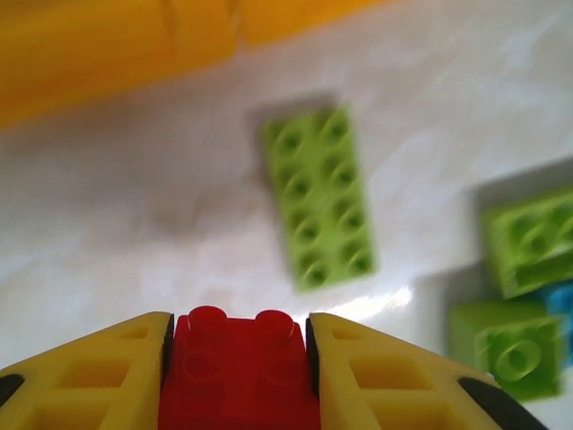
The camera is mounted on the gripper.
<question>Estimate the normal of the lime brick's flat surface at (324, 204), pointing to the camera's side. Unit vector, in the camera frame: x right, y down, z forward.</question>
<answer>[0.17, 0.20, -0.97]</answer>
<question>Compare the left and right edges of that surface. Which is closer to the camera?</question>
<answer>left</answer>
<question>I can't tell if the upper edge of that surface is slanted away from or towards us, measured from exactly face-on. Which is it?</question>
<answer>towards</answer>
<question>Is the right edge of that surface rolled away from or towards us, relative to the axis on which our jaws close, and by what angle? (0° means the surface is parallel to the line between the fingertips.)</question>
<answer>3 degrees away</answer>
